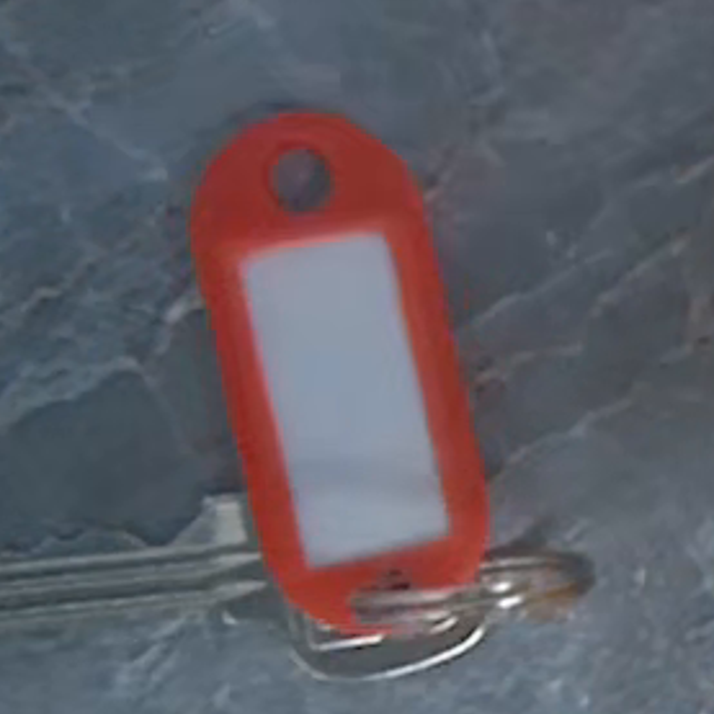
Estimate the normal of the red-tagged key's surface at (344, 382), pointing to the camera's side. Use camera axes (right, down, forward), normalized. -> [-0.06, -0.08, -0.99]
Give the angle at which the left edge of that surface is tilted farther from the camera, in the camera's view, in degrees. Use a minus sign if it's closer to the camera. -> 4
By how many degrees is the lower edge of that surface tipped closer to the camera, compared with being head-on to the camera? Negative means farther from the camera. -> 4
